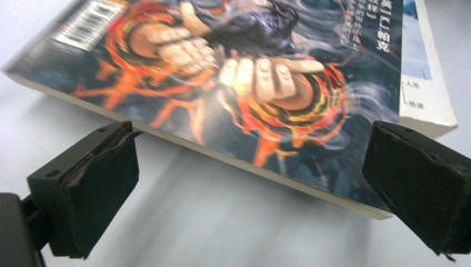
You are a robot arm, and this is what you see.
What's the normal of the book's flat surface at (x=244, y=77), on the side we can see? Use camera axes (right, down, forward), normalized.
(0.12, -0.43, -0.89)
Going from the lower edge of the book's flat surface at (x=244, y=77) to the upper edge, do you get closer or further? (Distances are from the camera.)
further
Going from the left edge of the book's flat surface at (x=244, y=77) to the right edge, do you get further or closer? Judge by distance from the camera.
further
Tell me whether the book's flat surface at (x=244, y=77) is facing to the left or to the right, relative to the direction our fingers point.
to the right
